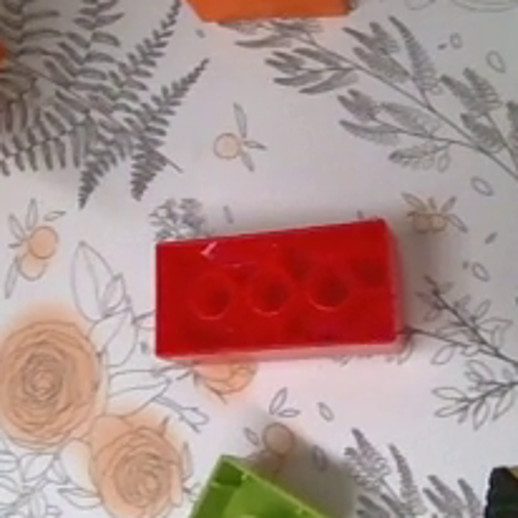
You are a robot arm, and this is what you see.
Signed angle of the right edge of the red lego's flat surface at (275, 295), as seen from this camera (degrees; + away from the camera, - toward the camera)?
-15
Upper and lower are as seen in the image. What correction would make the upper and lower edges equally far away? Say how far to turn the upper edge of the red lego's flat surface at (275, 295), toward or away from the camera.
Turn it 13° toward the camera
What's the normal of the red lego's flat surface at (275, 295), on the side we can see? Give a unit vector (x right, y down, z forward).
(-0.26, -0.25, -0.93)
